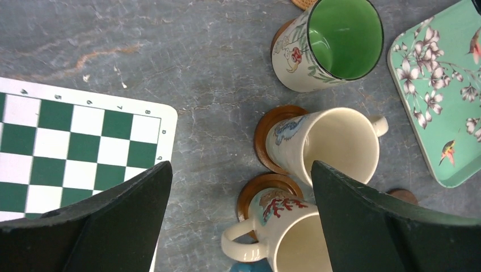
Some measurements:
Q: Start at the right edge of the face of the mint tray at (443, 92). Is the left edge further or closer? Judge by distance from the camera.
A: closer
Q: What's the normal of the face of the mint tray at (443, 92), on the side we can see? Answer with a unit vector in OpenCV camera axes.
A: (0.22, 0.05, -0.97)
